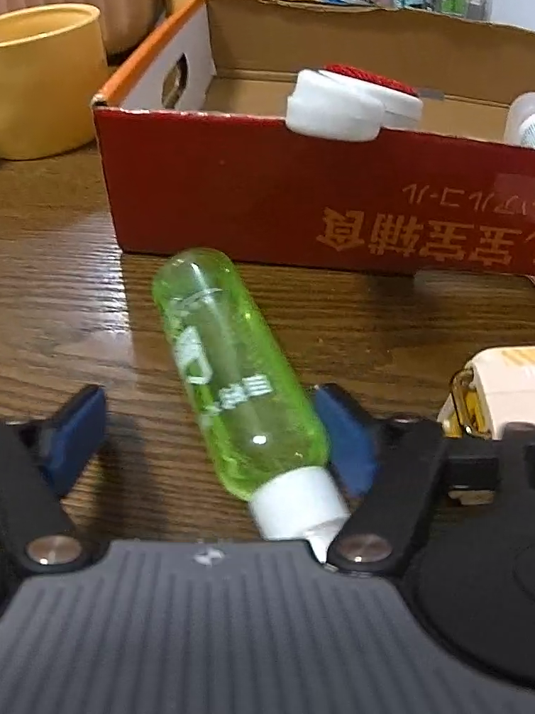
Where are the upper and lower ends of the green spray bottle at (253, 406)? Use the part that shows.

(184, 251) and (323, 559)

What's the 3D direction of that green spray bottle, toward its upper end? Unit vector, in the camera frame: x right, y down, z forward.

(-0.39, -0.78, 0.49)

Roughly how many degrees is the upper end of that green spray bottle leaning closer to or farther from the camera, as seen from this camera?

Farther from the camera by 28°

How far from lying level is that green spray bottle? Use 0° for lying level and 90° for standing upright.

6°

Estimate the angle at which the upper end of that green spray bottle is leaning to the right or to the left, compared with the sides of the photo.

To the left by 24°

